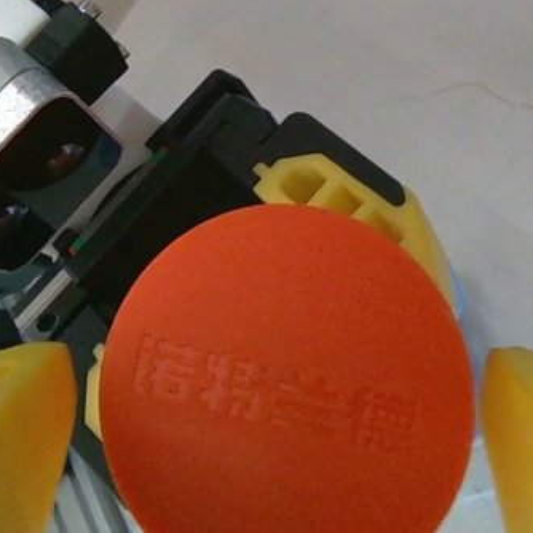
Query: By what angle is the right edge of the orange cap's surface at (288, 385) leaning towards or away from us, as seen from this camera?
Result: 0 deg.
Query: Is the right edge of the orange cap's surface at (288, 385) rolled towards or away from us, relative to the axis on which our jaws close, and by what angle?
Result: Towards us by 1 deg.
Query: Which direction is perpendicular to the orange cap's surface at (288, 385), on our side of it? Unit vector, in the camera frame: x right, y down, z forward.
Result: [-0.03, -0.09, -1.00]
